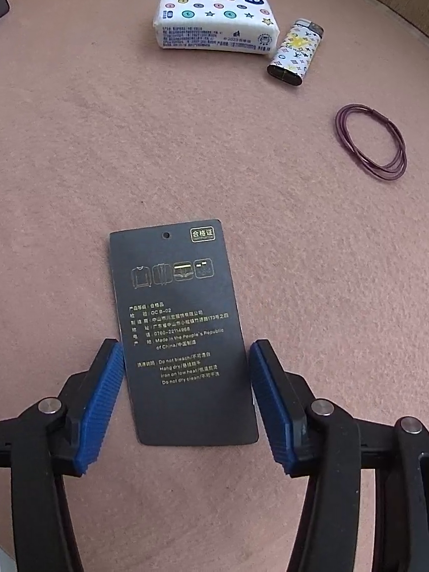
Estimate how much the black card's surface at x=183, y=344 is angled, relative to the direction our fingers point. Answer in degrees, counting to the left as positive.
0

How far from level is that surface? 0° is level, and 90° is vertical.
0°

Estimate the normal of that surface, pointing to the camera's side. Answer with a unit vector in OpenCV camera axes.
(0.10, -0.17, -0.98)

